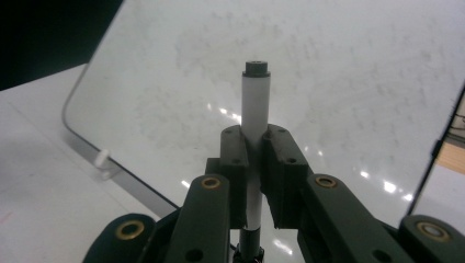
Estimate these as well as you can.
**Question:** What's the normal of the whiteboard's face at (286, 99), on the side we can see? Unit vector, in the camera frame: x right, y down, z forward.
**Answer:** [-0.34, -0.24, -0.91]

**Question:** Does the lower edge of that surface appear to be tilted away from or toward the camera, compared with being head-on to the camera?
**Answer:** toward the camera

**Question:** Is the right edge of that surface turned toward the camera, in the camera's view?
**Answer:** yes

